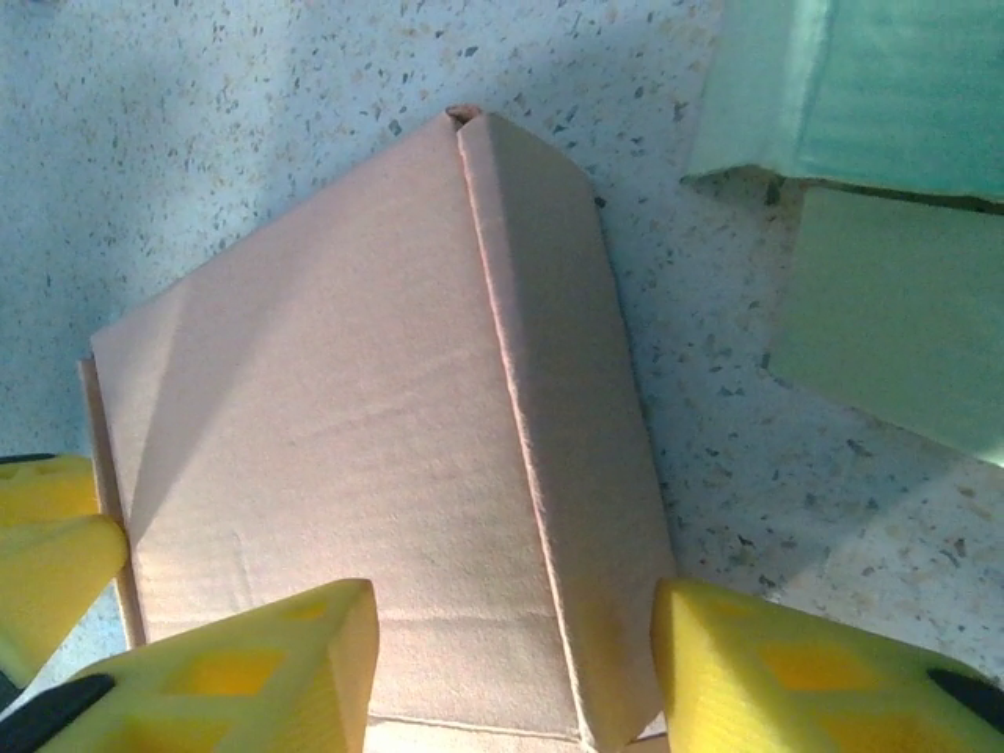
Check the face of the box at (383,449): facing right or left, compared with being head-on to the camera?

Left.

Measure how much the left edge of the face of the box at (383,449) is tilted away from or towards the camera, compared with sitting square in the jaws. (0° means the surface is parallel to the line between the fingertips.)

34 deg away.

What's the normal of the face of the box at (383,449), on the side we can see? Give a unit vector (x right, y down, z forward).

(-0.57, 0.05, -0.82)

